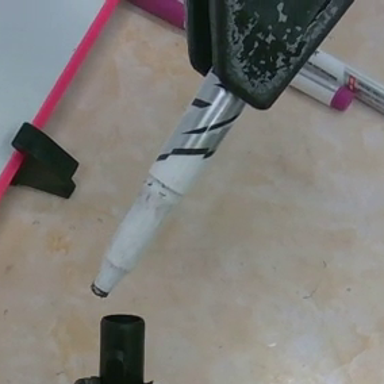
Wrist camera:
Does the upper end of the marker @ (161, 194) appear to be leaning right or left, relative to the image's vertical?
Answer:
right
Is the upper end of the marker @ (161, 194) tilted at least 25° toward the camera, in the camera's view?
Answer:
no
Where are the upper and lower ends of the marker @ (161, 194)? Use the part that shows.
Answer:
(233, 87) and (94, 293)
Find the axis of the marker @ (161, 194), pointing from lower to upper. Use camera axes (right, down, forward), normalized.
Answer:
(0.56, -0.80, -0.19)
